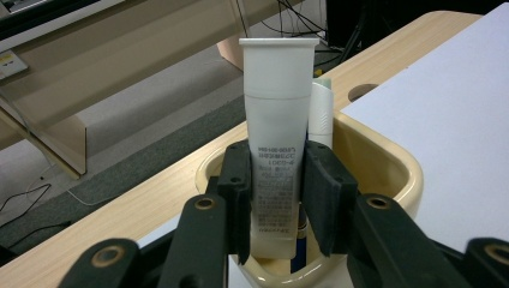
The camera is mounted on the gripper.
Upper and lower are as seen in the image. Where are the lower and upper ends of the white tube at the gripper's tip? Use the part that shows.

column 272, row 258 and column 279, row 38

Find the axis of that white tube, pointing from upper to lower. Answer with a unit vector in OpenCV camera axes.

x=0.00, y=0.95, z=0.32

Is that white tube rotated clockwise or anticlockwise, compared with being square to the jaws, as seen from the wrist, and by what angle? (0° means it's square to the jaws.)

0 degrees

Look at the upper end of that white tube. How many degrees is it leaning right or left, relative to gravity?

right by 24 degrees

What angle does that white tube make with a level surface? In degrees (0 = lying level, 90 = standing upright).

60 degrees

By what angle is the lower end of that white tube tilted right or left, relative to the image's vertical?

left by 2 degrees

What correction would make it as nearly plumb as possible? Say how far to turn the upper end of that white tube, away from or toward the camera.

turn it toward the camera by 21 degrees

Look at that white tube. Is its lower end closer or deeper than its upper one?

deeper

